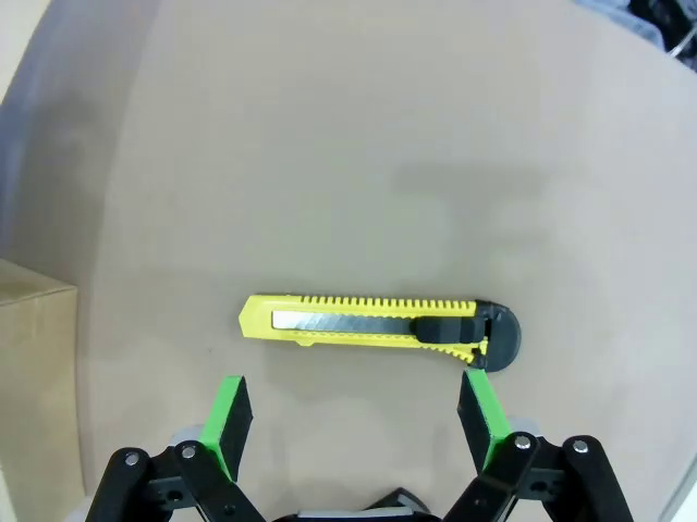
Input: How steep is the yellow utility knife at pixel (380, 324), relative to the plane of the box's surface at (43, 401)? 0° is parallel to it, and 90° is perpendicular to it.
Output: 81°.
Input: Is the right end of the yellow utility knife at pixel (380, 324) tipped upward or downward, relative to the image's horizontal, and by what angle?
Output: Down by 4°.
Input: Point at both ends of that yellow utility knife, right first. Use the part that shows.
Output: (520, 333) and (239, 311)
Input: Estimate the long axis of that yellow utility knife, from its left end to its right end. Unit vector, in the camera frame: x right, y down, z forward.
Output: x=1.00, y=0.07, z=-0.06
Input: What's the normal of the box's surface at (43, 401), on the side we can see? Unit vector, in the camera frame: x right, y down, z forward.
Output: x=0.97, y=0.23, z=-0.03
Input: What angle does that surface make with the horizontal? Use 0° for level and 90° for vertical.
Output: 89°.
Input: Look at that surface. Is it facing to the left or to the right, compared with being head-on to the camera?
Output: Right.
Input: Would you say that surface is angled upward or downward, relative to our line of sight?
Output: Down.
